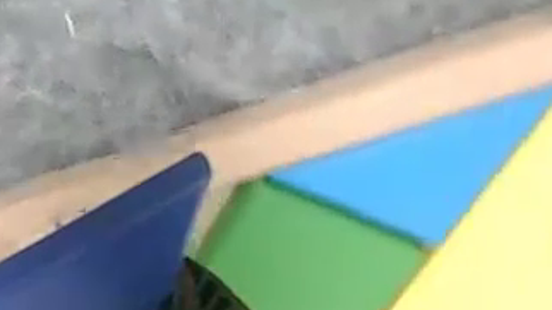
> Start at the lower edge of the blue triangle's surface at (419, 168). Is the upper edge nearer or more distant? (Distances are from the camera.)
nearer
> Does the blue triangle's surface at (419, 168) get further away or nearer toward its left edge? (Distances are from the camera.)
nearer
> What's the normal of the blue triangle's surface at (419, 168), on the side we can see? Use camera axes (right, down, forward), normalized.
[0.21, 0.39, -0.90]
